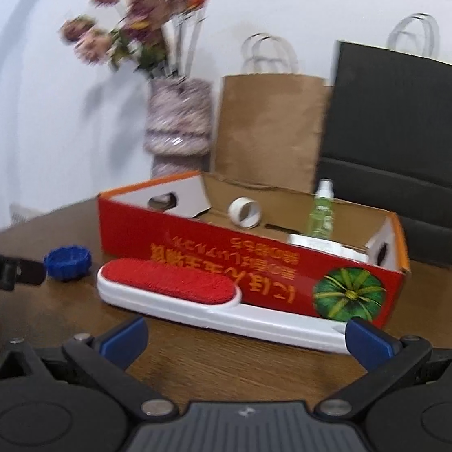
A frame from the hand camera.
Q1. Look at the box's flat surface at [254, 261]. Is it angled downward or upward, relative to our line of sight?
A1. downward

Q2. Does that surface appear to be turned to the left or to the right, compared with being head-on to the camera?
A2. to the left

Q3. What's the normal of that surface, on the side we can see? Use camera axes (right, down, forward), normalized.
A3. (-0.46, 0.30, -0.84)

